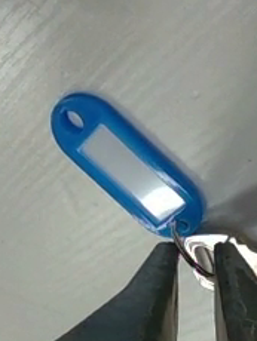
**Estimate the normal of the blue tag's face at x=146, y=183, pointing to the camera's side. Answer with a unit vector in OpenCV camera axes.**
[-0.48, 0.50, -0.72]

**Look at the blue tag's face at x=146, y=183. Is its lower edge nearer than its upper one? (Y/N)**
N

